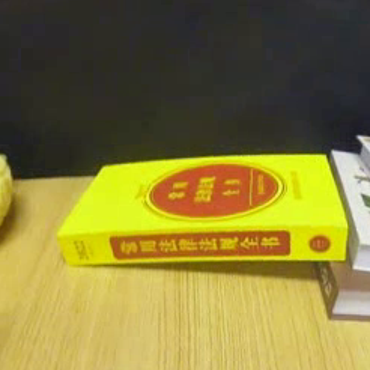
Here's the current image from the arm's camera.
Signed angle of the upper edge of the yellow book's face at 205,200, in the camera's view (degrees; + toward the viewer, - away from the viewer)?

-62

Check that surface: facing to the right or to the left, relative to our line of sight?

Left

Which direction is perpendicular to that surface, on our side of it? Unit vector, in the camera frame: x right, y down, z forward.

(-0.14, -0.89, -0.43)

